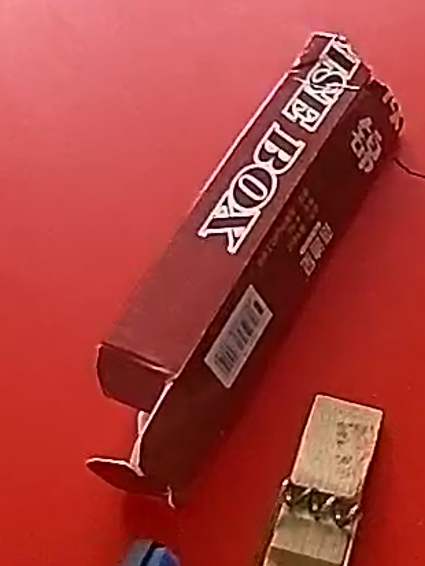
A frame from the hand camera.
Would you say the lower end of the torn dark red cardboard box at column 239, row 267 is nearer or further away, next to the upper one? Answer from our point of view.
nearer
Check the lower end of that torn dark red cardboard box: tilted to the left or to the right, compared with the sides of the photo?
to the left
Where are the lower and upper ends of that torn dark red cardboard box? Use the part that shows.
column 121, row 489 and column 366, row 50
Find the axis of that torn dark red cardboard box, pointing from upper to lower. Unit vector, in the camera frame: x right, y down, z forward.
x=-0.44, y=0.78, z=-0.43
